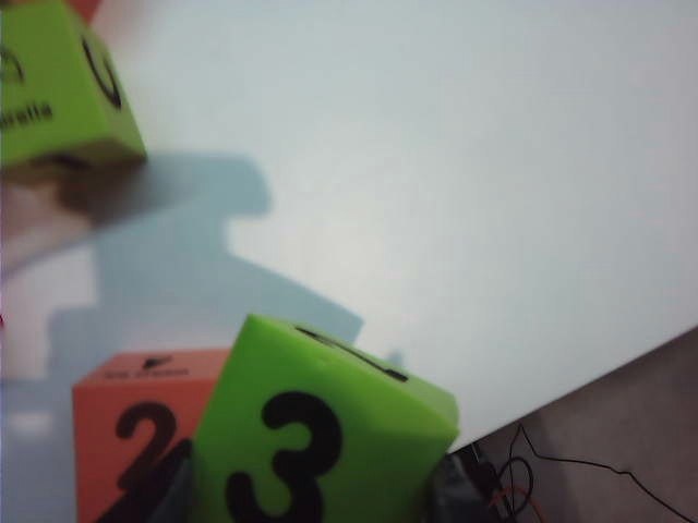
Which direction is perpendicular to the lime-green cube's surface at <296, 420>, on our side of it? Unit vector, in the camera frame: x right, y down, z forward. x=-0.18, y=-0.27, z=-0.94
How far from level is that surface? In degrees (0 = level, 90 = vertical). 25 degrees
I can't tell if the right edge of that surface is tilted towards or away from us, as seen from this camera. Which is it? Towards
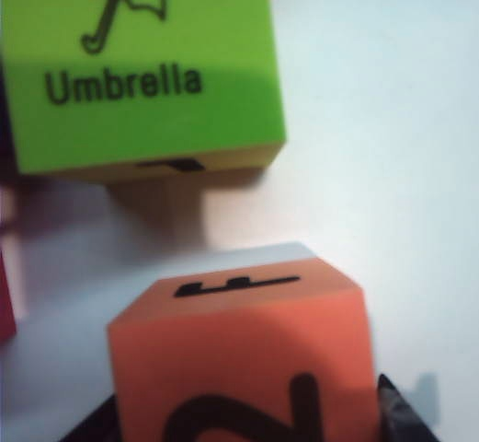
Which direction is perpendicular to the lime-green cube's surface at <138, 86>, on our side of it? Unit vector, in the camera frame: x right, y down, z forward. x=0.01, y=0.04, z=-1.00
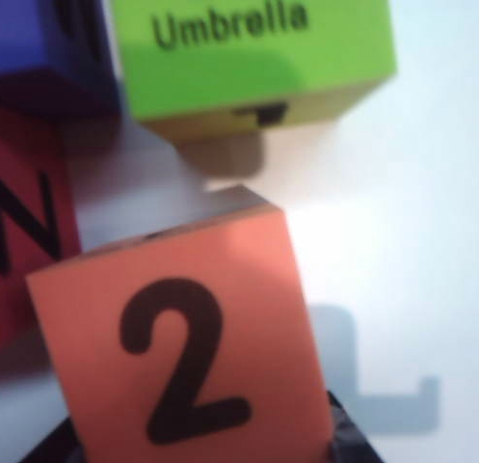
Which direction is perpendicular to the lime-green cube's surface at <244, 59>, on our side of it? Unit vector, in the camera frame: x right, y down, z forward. x=0.01, y=0.10, z=-0.99
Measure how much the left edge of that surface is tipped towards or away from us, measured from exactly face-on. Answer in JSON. {"direction": "towards", "degrees": 2}
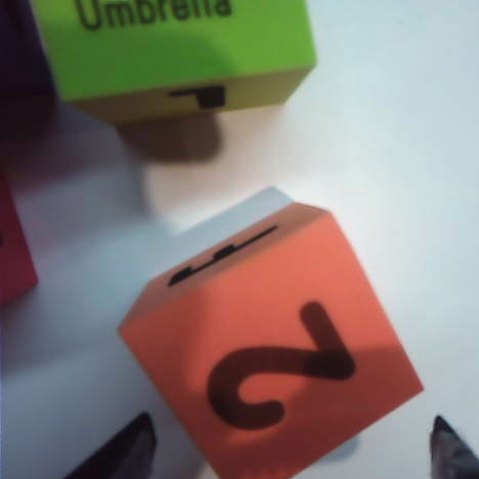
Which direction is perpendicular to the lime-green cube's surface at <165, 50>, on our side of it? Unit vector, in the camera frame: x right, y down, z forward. x=0.07, y=0.13, z=-0.99
